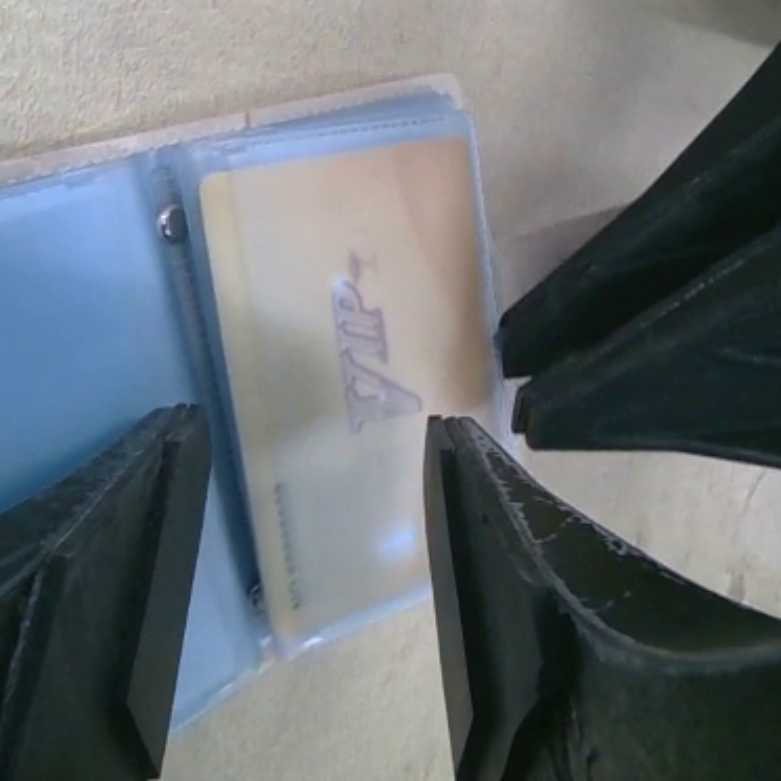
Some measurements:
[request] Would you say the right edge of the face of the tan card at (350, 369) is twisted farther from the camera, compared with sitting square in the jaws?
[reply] Yep.
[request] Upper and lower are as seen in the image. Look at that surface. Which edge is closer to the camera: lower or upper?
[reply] Upper.
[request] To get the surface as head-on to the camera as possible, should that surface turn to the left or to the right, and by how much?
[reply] Turn it left by 39 deg.
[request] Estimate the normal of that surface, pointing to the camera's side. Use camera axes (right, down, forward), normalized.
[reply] [0.66, 0.17, -0.73]
